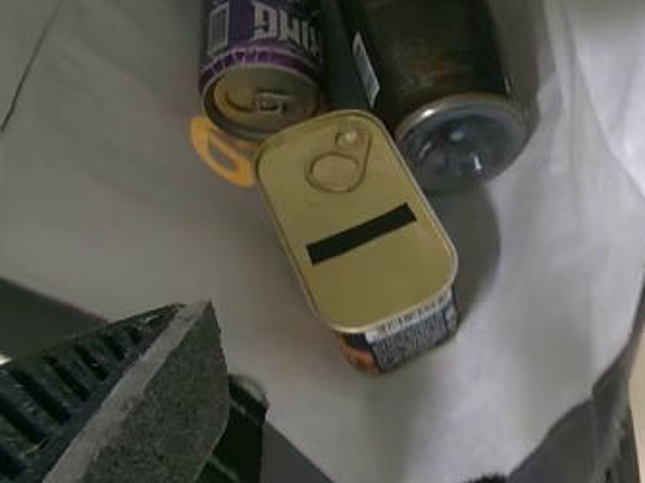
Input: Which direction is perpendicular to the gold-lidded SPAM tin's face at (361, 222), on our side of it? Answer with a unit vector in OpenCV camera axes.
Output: x=-0.22, y=-0.50, z=-0.83
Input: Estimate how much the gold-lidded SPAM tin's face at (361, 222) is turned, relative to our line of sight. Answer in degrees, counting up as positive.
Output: 32
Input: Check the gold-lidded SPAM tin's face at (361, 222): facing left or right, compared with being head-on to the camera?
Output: Left
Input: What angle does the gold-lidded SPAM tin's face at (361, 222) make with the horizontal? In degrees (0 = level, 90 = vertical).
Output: 1 deg
